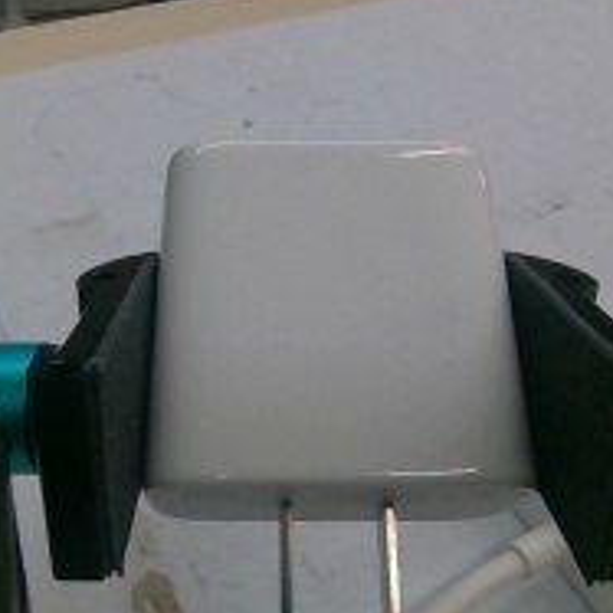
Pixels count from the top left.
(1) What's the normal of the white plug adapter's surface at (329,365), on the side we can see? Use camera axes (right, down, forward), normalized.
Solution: x=0.04, y=-0.43, z=-0.90
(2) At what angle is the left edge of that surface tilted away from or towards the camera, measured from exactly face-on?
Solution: towards by 4 deg
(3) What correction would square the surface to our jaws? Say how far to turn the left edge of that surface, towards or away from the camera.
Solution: turn it towards the camera by 1 deg
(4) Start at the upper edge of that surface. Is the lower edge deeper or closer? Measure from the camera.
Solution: closer
